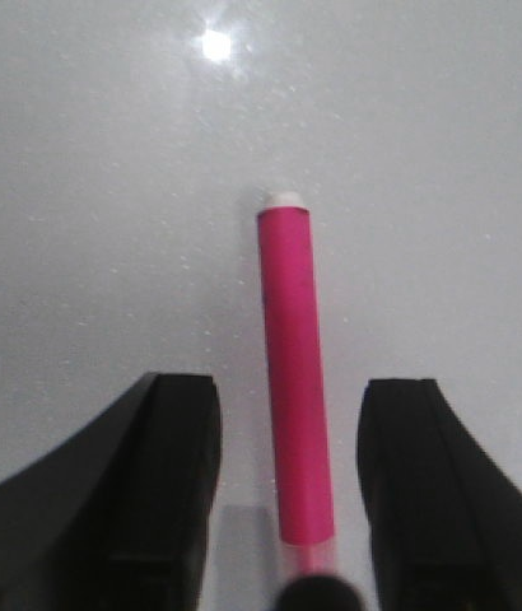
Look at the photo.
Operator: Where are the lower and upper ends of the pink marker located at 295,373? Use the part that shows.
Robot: 308,572 and 284,193
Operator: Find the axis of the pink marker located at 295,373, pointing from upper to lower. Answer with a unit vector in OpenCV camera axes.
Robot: [0.06, 1.00, -0.02]
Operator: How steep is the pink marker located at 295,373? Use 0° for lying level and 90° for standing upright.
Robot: 4°
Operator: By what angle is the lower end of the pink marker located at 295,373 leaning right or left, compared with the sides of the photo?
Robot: Right by 4°
